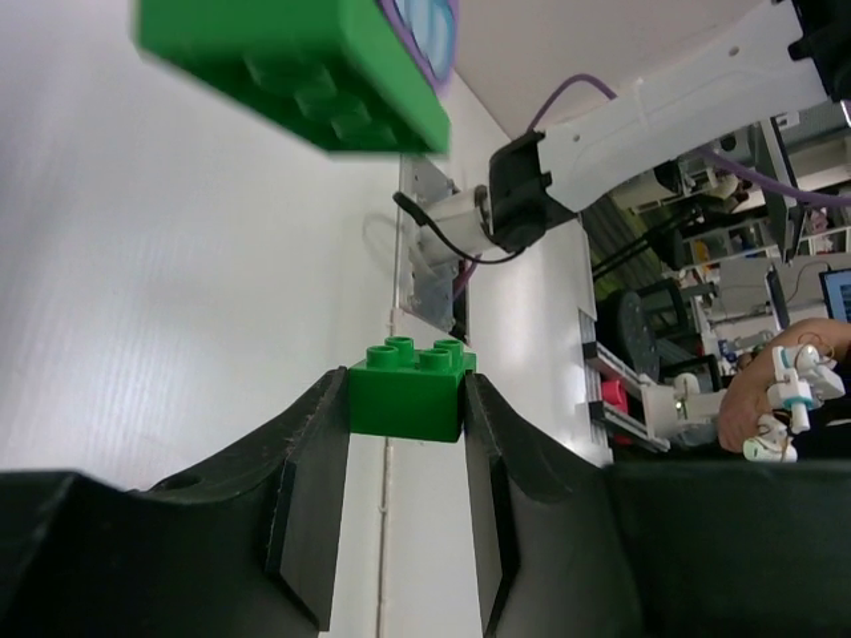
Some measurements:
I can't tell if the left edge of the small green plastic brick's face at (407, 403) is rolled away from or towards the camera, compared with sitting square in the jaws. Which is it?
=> Away.
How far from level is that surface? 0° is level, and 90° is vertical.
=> 70°.
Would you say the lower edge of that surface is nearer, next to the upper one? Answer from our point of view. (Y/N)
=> N
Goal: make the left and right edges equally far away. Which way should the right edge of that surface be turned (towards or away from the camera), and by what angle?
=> Turn it 14° away from the camera.
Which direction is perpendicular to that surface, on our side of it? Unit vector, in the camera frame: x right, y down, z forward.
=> x=-0.20, y=0.19, z=-0.96
